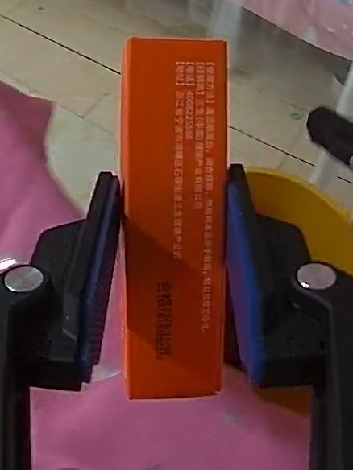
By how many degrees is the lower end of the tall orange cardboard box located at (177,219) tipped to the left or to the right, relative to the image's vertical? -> 1° right
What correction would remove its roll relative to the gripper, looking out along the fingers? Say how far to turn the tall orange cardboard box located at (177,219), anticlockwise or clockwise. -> Turn it 1° clockwise
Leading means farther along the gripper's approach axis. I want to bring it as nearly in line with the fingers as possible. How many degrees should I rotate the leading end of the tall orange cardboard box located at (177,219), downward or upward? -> Turn it 65° down
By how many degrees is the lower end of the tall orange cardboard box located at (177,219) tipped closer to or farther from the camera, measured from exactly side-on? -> 10° farther
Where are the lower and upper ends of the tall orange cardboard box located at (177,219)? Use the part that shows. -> (178,400) and (175,36)
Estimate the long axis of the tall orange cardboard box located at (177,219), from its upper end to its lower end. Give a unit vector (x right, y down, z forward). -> (0.01, 0.98, 0.18)
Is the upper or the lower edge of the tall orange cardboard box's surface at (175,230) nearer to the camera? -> Upper
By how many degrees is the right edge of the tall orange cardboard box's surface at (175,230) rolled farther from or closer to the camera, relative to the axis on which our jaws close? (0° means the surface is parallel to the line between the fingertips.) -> 7° farther
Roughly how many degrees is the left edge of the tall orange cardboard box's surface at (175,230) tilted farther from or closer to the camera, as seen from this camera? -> 8° closer
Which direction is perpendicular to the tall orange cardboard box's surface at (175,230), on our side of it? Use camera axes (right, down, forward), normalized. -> (0.14, 0.20, -0.97)
